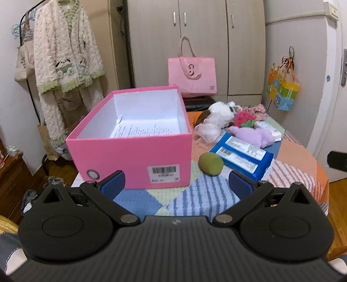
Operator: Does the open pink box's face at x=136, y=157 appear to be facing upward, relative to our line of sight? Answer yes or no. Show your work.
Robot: Normal (right, down, forward): x=0.03, y=0.54, z=-0.84
Result: no
